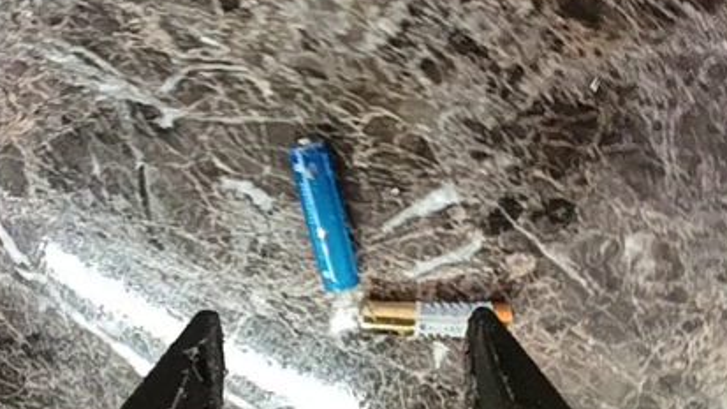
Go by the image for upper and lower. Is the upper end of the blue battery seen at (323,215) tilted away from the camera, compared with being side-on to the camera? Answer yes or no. no
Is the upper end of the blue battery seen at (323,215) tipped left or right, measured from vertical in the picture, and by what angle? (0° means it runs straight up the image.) left by 14°
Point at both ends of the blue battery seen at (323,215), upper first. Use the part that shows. (305,139) and (342,290)
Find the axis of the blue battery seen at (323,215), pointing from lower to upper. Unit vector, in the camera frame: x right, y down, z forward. x=-0.22, y=-0.94, z=-0.28
